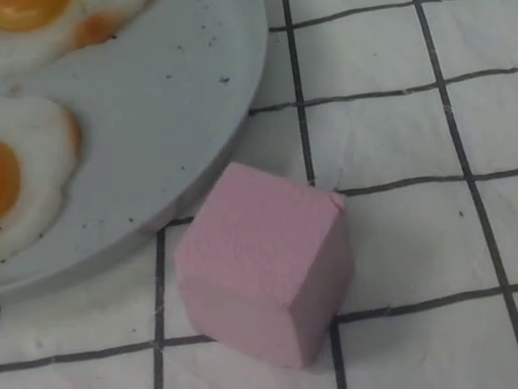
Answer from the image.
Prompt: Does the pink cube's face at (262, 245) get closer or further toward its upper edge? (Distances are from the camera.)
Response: Further.

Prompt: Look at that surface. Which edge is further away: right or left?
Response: The left edge.

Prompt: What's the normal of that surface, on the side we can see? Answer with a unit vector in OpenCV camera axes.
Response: [-0.19, -0.55, -0.81]

